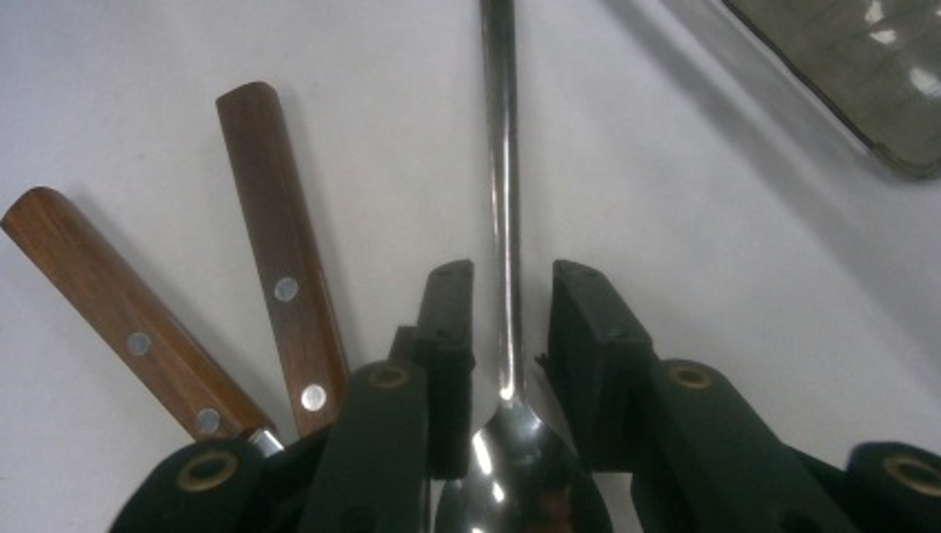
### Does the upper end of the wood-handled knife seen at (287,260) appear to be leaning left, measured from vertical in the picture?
Yes

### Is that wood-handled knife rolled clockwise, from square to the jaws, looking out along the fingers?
No

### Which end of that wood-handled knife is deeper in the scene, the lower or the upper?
Upper

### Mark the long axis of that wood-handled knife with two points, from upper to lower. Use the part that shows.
(243,83) and (328,427)

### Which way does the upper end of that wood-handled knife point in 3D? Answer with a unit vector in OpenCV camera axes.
(-0.33, -0.91, 0.27)

